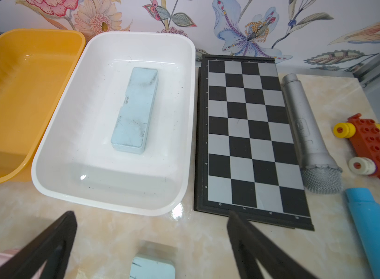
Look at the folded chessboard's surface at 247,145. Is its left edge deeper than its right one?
no
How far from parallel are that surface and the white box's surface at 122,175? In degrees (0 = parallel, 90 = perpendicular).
1°
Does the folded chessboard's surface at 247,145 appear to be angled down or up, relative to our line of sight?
up
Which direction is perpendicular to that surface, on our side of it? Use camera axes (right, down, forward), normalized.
(0.13, -0.41, -0.90)
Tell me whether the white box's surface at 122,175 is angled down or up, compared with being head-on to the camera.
up
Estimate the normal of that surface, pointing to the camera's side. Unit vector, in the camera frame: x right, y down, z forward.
(0.15, -0.40, -0.91)
